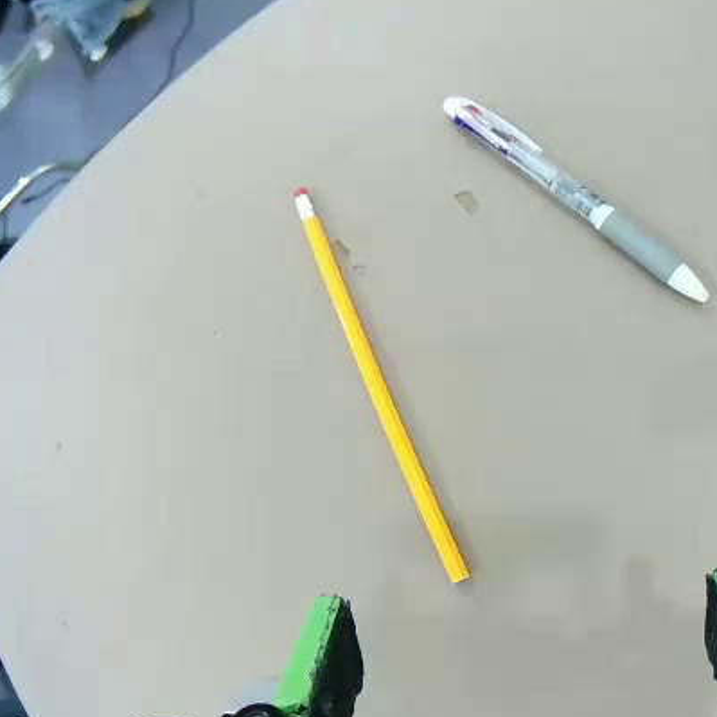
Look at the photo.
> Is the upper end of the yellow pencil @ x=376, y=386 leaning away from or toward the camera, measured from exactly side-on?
Away from the camera
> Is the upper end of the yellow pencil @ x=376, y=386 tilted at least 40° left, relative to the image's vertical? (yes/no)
No
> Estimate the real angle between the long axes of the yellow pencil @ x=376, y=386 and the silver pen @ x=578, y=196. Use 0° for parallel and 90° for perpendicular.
21°
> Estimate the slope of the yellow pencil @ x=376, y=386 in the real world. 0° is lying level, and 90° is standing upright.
0°
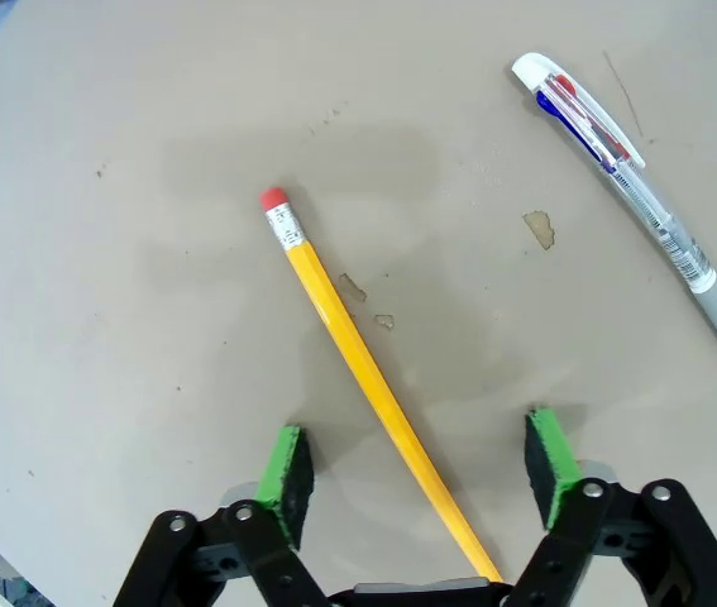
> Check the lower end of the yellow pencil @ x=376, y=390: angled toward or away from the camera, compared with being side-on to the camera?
Away from the camera
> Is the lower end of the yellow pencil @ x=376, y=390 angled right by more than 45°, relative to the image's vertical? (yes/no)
No
